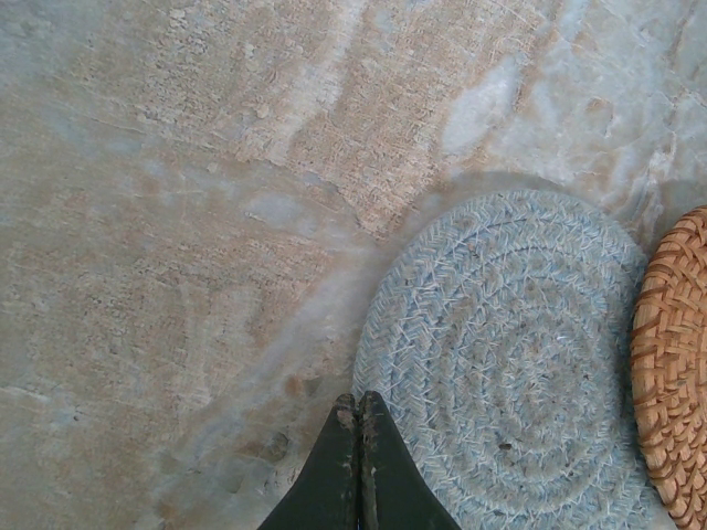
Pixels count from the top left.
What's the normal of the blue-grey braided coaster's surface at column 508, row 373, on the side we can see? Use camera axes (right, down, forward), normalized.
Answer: [0.32, -0.08, -0.95]
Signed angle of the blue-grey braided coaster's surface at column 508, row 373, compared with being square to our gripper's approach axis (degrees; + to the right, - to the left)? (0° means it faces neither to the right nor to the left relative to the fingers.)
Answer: 22
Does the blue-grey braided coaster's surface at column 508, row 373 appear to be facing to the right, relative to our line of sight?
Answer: Yes
